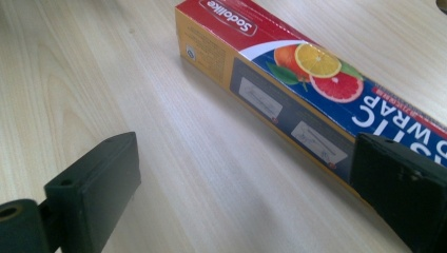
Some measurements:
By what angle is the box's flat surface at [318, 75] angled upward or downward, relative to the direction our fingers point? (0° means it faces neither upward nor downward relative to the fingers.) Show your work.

Normal (right, down, forward): [0.02, -0.41, -0.91]
Fingers: [-0.01, -0.31, 0.95]
Result: 42° up

